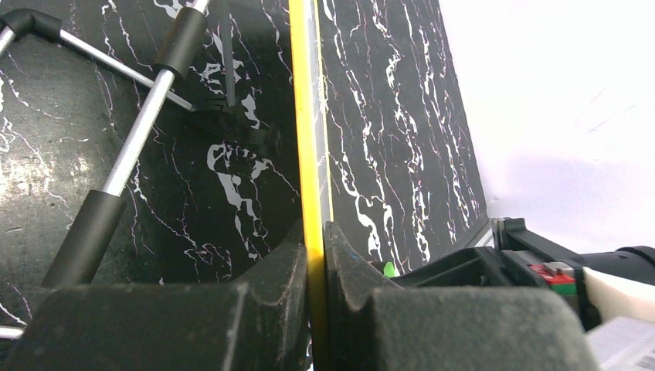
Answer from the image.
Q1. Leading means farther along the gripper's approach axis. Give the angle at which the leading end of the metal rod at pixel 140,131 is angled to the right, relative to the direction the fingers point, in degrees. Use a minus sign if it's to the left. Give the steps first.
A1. Ends: upper 169,70; lower 110,193
Axis, lower to upper (right, down, forward): [0.18, -0.90, 0.40]
Fingers: [-0.01, -0.76, 0.65]
Result: 11

